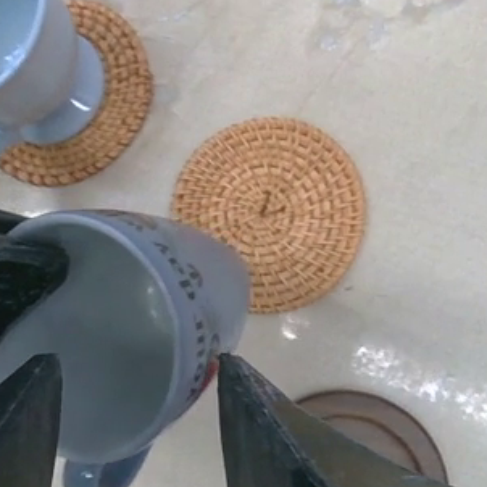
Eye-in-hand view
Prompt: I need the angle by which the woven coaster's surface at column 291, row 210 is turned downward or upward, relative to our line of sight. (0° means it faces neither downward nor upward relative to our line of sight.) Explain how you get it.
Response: Normal (right, down, forward): (-0.11, -0.14, -0.98)
Result: 11° upward

